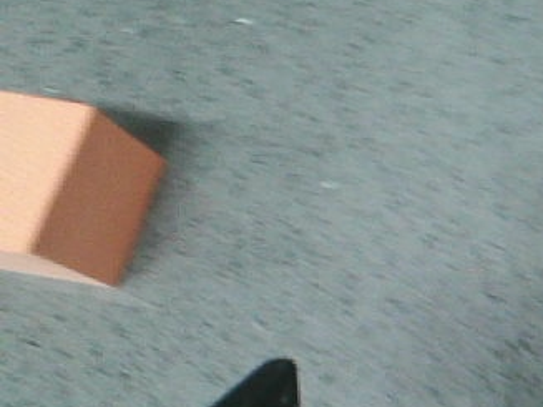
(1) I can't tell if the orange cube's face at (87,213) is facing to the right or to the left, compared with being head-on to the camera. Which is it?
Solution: to the right
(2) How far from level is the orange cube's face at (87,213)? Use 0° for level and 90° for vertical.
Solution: 89 deg
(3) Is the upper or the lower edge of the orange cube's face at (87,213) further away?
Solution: the lower edge
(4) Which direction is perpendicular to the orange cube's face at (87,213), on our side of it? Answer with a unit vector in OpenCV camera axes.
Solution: [0.90, 0.21, -0.38]
